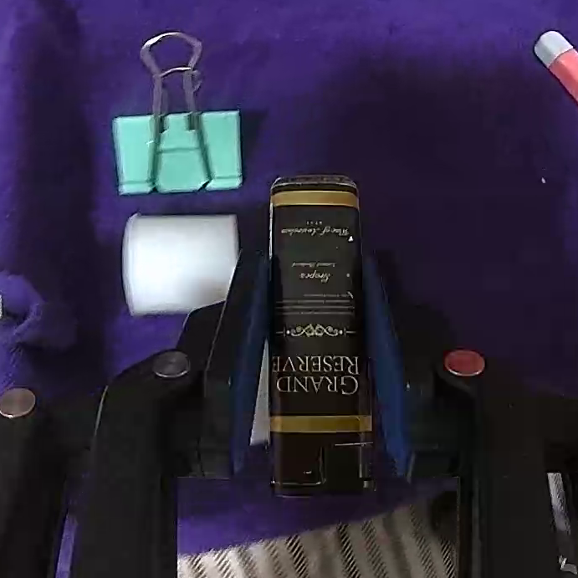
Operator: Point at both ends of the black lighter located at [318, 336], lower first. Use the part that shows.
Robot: [325, 494] and [311, 176]
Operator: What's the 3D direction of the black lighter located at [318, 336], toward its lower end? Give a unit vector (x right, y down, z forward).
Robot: x=0.03, y=0.98, z=-0.18
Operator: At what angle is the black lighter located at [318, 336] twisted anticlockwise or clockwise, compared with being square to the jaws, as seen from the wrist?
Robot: anticlockwise by 3 degrees
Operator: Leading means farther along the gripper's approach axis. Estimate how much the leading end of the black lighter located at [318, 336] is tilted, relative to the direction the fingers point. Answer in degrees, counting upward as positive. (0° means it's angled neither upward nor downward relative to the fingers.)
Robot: 47
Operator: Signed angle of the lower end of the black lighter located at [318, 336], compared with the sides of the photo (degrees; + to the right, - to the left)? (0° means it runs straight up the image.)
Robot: 3
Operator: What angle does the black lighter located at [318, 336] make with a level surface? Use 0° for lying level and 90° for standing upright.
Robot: 1 degree
